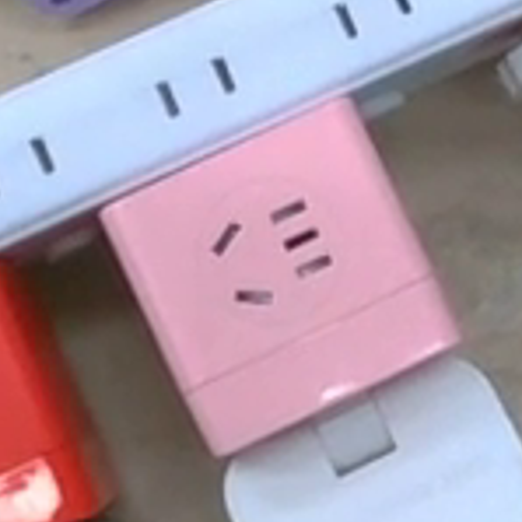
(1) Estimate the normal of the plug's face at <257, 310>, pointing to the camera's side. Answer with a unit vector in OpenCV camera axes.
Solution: (0.00, -0.06, -1.00)
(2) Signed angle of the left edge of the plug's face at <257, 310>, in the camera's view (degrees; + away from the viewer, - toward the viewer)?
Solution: 0
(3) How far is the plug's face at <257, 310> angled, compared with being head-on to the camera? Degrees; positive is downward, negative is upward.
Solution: -2
